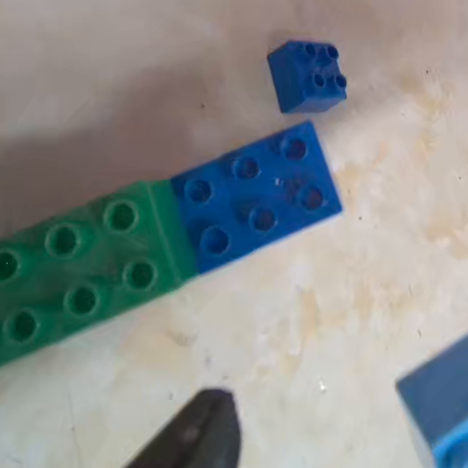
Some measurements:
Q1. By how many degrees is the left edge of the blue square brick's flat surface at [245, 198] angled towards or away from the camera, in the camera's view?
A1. 7° away

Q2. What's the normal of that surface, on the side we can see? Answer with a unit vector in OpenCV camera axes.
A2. x=-0.14, y=0.08, z=-0.99

